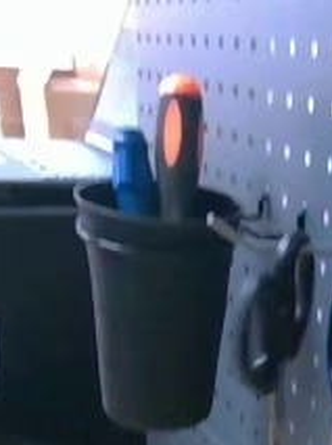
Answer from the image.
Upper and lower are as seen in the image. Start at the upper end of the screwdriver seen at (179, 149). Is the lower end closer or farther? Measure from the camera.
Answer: closer
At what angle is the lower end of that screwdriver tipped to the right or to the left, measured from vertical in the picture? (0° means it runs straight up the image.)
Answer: left by 1 deg
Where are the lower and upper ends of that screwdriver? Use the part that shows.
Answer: (178, 221) and (180, 73)
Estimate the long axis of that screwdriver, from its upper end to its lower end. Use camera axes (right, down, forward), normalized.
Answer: x=-0.04, y=0.98, z=-0.20
